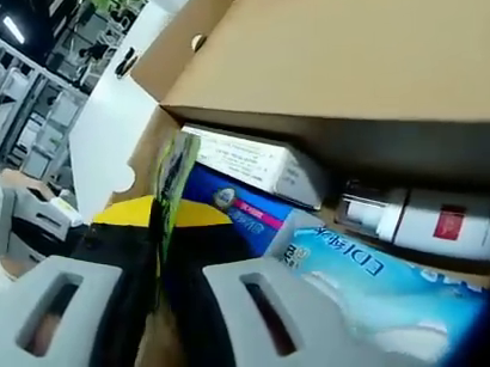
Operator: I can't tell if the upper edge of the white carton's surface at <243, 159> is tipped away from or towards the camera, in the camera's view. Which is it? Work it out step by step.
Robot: Normal (right, down, forward): (-0.64, -0.27, -0.72)
Result: away
